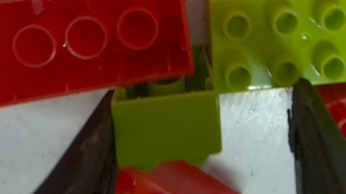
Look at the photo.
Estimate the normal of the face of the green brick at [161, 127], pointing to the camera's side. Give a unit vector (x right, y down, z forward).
x=0.06, y=0.49, z=-0.87
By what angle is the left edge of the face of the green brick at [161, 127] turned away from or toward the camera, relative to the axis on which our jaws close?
toward the camera by 4°
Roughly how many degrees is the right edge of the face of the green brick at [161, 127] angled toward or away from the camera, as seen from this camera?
away from the camera by 2°
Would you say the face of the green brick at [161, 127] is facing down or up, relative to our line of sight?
down
